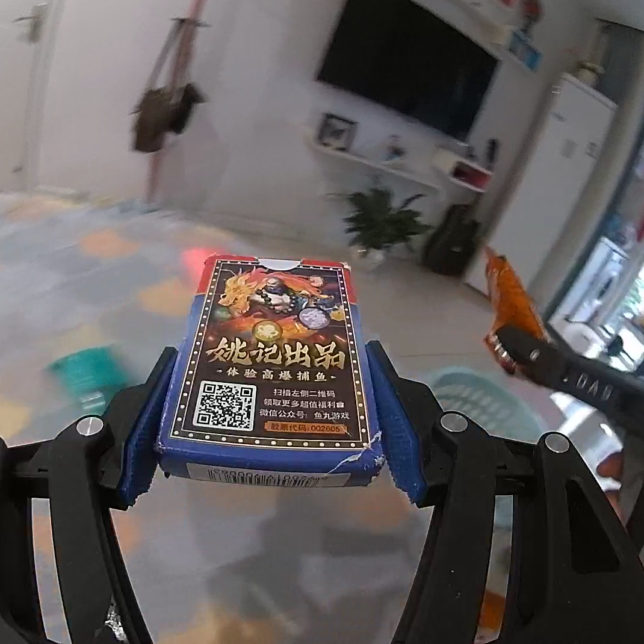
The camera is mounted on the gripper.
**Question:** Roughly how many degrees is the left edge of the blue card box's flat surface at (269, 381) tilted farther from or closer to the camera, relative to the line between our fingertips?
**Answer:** closer to the camera by 3 degrees

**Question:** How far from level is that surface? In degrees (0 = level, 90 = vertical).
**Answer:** 17 degrees

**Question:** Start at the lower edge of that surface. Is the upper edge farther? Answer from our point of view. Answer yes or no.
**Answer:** yes

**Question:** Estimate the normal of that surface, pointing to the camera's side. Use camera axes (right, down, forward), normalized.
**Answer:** (0.14, -0.71, -0.69)

